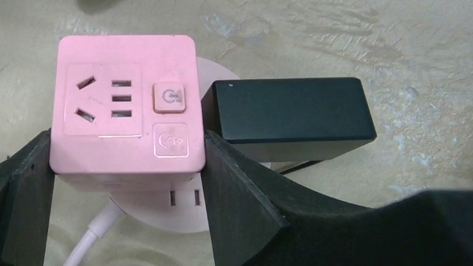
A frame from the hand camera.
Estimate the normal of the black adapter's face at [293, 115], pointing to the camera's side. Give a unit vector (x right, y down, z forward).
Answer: [0.23, -0.23, -0.95]
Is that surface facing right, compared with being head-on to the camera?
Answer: Yes.
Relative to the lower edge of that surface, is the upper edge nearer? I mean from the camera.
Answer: No.
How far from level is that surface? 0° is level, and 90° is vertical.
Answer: 9°.
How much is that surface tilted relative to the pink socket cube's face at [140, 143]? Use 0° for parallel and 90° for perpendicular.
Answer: 3°.
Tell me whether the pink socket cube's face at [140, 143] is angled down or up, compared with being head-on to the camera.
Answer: Up.
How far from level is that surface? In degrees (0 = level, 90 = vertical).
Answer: 12°.
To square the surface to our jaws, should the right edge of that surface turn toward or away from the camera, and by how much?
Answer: Turn it 1° away from the camera.
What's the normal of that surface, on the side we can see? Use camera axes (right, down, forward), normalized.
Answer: [0.25, -0.28, -0.93]
